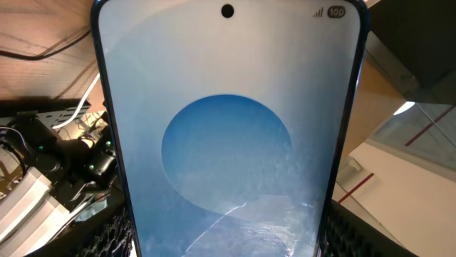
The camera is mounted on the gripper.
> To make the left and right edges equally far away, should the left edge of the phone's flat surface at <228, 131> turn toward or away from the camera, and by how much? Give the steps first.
Normal (right, down, forward): (-0.02, 0.35, -0.94)
Result: Turn it toward the camera by 1°
